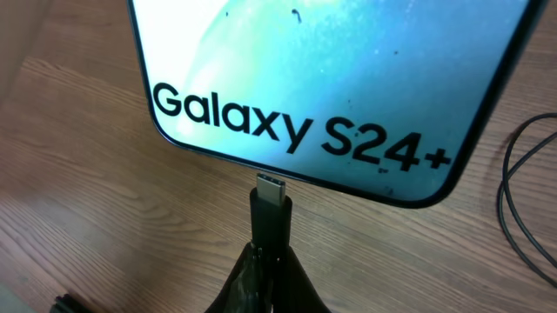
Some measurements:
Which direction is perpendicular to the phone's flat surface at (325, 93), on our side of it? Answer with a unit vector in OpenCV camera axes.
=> [-0.33, 0.47, -0.82]
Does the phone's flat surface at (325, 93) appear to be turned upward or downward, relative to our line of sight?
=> downward
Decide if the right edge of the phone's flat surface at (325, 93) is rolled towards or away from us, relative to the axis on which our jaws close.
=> towards us
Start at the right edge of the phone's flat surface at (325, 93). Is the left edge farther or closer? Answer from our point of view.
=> farther
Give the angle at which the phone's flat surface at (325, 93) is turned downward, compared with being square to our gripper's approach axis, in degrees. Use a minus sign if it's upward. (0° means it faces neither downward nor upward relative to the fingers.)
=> 5
